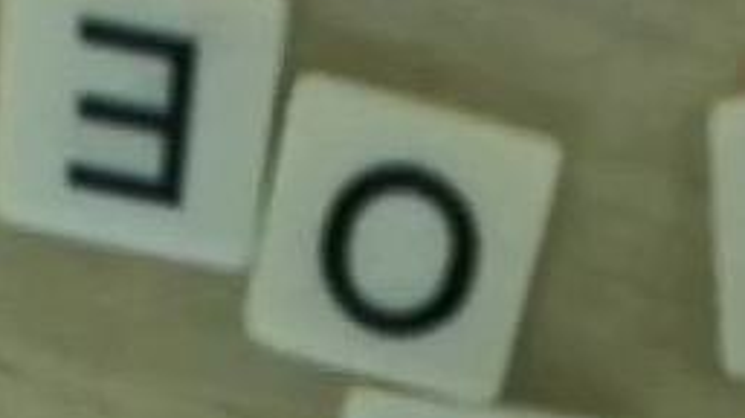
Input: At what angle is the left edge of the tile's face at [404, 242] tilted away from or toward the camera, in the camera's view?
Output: 7° away
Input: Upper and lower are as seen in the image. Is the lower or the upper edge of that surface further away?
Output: lower
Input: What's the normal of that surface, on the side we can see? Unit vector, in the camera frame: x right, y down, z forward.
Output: x=-0.13, y=0.21, z=-0.97
